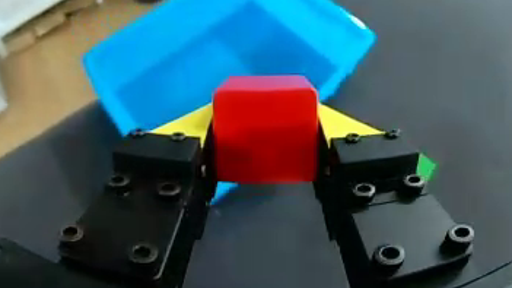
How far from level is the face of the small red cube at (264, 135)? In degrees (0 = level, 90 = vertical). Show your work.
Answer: Normal (right, down, forward): x=-0.07, y=0.35, z=-0.94
Up: x=0.04, y=-0.29, z=-0.96
Result: 38°
